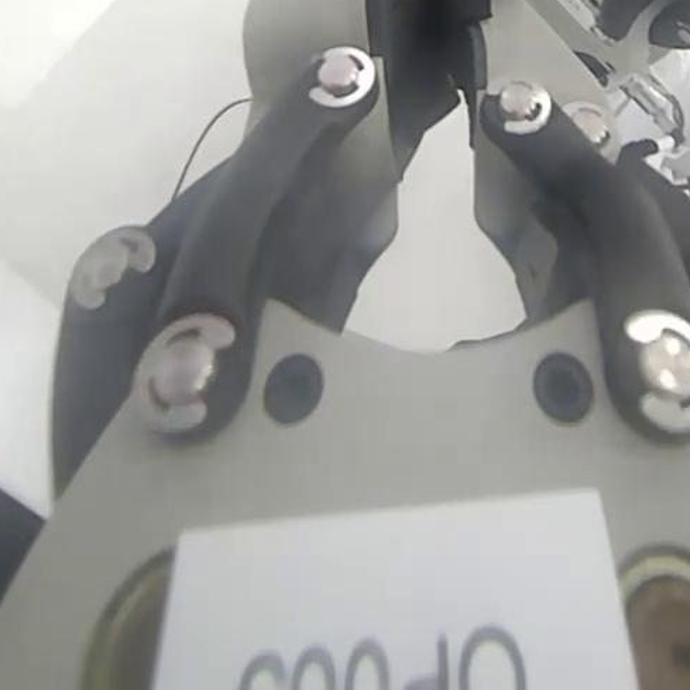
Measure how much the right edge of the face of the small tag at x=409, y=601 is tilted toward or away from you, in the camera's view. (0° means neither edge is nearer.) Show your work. Normal (right, down, forward): [-0.11, -0.46, -0.88]
Result: Toward me by 2 degrees.
